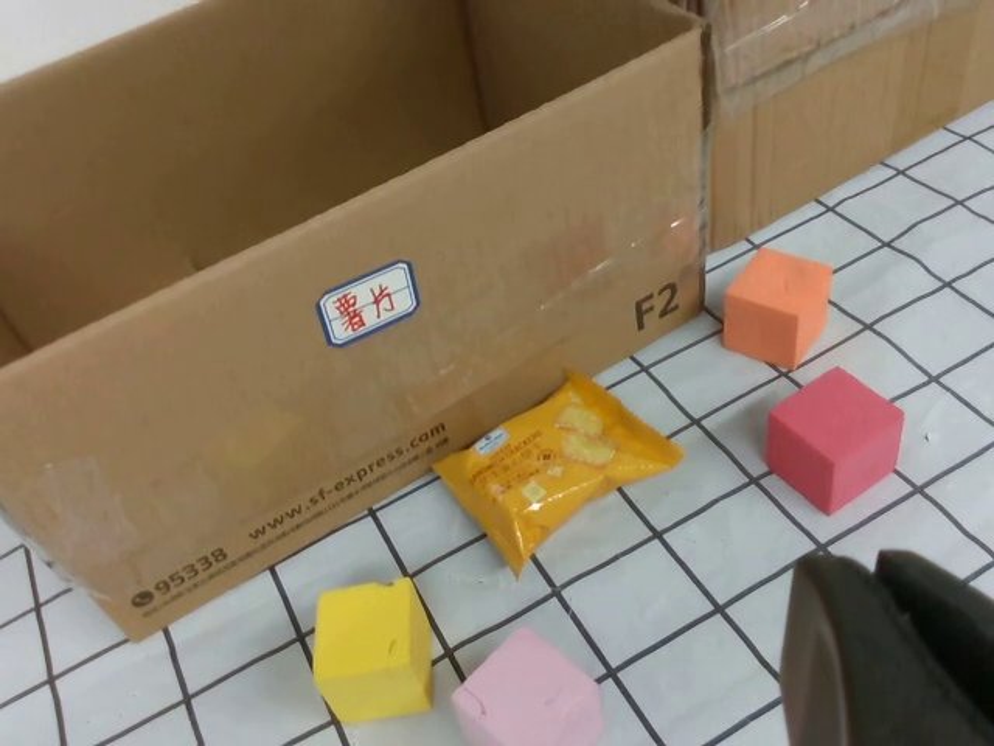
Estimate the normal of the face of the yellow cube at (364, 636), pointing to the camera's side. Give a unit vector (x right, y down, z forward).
[-0.19, -0.69, -0.70]
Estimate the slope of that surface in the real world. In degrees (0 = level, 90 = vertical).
2 degrees
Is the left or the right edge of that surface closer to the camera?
right
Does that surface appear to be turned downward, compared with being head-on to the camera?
no
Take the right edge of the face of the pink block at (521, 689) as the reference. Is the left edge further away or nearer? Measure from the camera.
further away
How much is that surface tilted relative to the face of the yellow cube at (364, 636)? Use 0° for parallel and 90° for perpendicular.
2 degrees
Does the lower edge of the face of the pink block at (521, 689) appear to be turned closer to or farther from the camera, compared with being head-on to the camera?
closer
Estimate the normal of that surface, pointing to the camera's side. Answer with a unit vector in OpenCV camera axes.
[-0.16, -0.68, -0.72]
